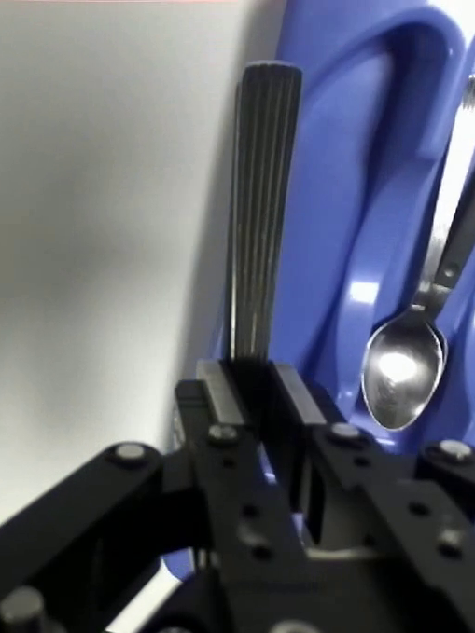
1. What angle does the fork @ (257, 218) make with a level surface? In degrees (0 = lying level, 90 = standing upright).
5°.
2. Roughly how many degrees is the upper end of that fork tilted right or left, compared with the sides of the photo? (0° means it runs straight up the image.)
Right by 6°.
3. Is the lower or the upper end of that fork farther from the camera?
Lower.
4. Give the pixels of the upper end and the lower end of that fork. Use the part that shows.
(272, 61) and (243, 361)
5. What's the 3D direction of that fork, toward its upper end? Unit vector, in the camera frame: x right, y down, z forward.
(0.08, -0.95, -0.30)
